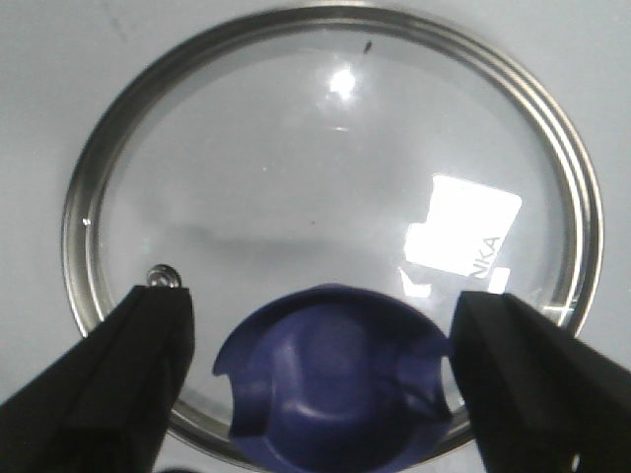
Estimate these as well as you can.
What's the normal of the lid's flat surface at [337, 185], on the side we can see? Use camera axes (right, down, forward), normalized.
x=0.02, y=0.45, z=-0.89
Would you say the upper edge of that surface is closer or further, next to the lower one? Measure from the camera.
closer
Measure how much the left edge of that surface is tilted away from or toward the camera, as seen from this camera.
toward by 4 degrees
